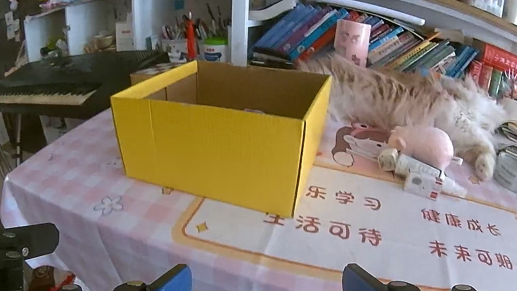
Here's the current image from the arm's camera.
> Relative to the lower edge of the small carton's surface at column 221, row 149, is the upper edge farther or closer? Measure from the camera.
Closer.
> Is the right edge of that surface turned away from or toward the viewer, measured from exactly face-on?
Toward the viewer.
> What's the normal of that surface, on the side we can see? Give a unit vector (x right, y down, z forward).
(-0.32, 0.44, -0.84)
